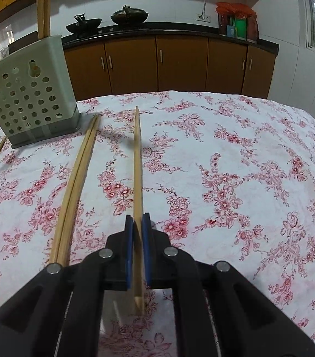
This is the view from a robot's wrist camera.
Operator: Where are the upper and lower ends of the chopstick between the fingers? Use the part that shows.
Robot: column 137, row 106 and column 138, row 315
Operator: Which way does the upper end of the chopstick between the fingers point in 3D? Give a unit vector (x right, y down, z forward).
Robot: [-0.08, -0.76, 0.65]
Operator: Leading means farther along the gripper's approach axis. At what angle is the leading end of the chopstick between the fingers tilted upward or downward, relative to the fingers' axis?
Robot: 35 degrees up.
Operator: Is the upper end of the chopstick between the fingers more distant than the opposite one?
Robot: Yes.
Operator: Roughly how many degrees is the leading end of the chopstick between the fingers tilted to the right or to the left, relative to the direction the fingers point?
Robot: 0 degrees.
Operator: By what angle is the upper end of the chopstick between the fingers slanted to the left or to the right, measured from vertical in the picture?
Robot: 0 degrees.
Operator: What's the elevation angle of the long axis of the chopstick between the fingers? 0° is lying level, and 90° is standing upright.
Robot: 0 degrees.
